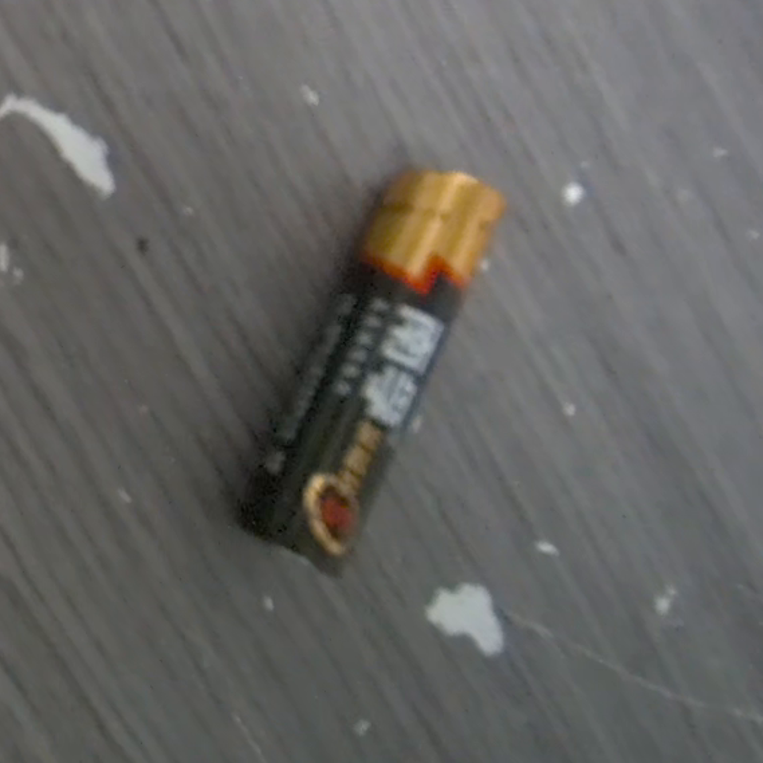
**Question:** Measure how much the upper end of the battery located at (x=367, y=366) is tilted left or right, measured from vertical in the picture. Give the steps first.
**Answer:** Ends: upper (x=455, y=171); lower (x=285, y=549)
Result: 24° right

